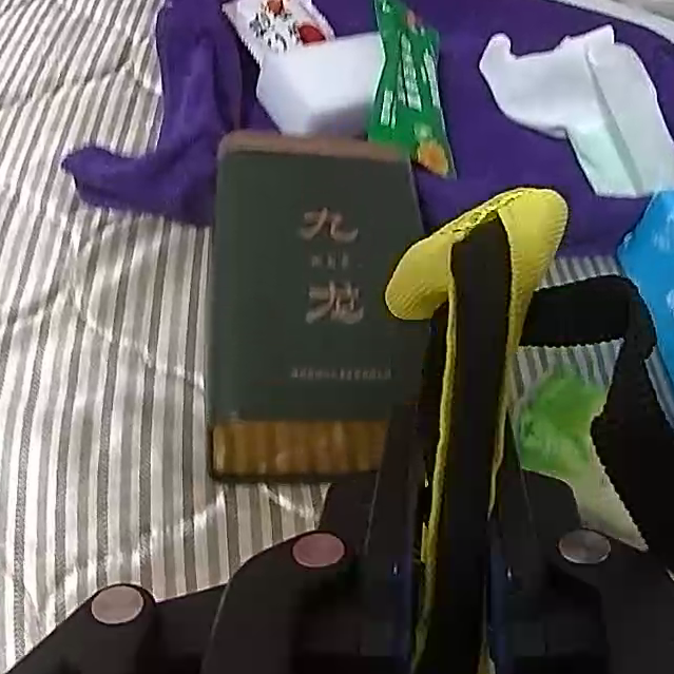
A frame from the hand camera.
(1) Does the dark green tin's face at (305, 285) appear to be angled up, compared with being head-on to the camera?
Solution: Yep
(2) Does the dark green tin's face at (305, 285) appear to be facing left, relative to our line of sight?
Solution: Nope
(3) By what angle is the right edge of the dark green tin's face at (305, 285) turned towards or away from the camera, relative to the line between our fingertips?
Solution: Away by 16°
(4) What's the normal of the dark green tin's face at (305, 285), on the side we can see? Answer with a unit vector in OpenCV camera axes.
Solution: x=0.16, y=-0.50, z=-0.85
